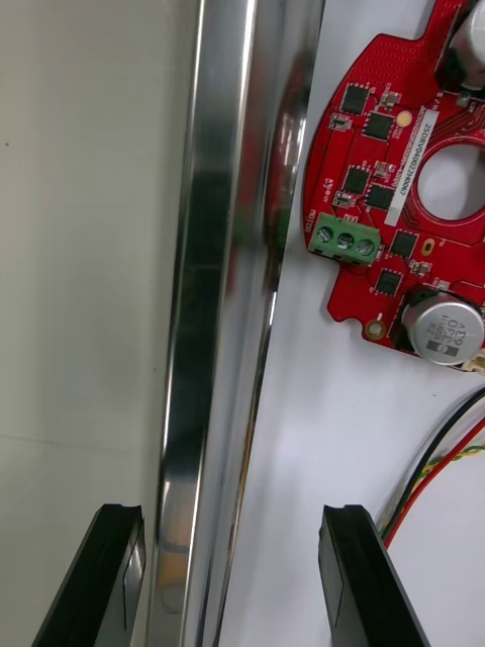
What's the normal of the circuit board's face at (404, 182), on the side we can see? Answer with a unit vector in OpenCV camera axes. x=-0.17, y=0.25, z=-0.95
